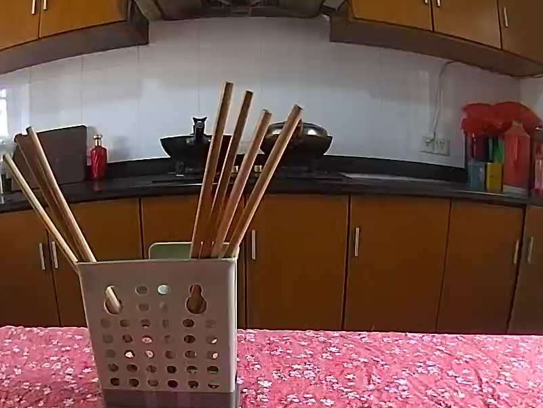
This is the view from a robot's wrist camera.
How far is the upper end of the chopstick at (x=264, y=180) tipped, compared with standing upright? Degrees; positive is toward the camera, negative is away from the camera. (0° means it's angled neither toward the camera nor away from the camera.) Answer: 5
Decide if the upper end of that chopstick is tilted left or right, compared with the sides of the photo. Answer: right
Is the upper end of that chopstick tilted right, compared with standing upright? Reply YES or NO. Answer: YES
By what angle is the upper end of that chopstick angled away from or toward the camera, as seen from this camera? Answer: 7 degrees toward the camera
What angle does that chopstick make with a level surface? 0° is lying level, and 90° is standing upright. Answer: 65 degrees
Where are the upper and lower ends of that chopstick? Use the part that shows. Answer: (x=300, y=106) and (x=228, y=254)
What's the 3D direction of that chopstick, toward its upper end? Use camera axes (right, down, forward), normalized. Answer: (0.43, -0.89, -0.16)
